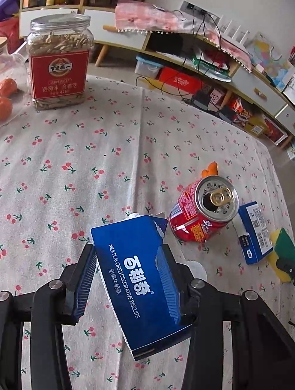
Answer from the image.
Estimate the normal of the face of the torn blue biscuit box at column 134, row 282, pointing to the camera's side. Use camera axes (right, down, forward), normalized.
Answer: x=0.13, y=-0.66, z=-0.74
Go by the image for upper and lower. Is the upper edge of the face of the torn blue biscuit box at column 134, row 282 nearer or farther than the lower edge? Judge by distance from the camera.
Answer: Farther
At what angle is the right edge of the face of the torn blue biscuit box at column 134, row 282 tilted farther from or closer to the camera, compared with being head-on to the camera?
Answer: 5° farther
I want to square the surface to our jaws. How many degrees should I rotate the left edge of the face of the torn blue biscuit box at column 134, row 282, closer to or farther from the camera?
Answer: Turn it 2° farther from the camera
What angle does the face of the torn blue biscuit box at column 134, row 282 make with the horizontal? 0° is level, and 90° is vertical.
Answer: 19°
